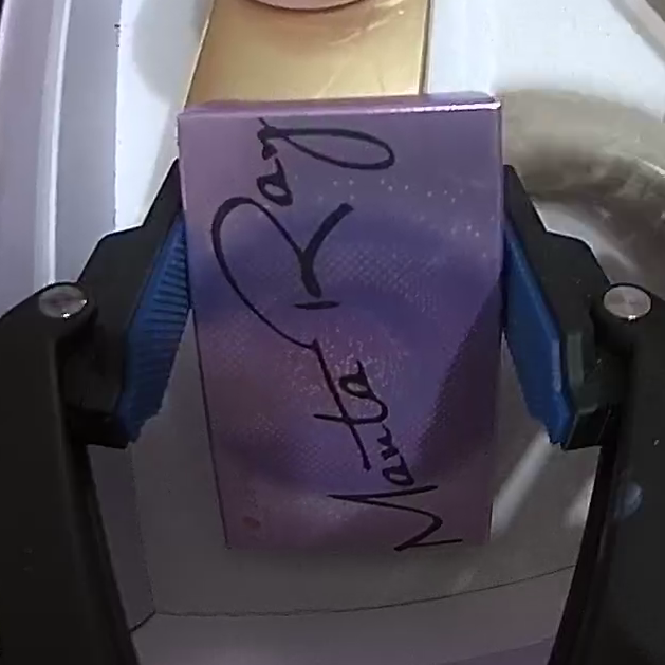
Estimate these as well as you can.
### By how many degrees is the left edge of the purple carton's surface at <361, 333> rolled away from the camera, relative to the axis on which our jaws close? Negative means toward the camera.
4

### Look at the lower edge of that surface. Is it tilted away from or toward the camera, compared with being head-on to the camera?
Away

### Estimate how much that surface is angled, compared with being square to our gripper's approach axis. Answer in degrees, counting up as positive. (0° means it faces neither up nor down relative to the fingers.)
20

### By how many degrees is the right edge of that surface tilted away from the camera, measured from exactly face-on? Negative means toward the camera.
-1

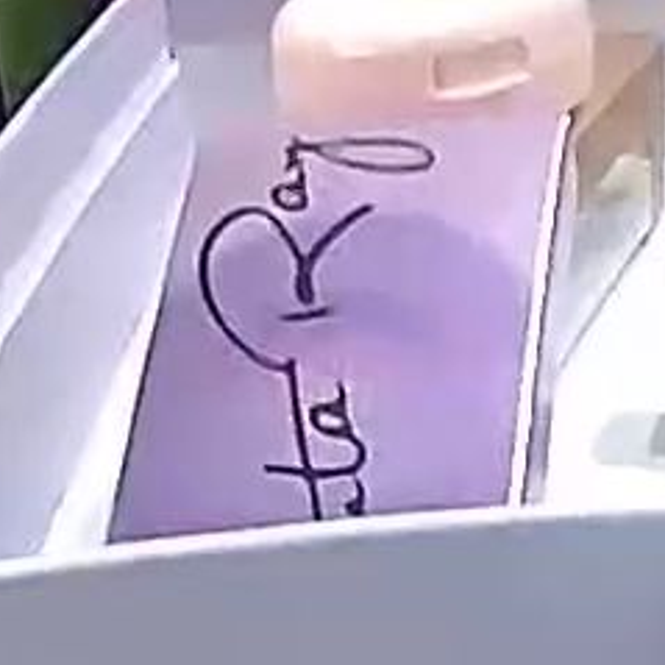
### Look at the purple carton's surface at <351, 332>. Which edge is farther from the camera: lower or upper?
Upper

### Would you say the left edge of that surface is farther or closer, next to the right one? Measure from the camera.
Farther

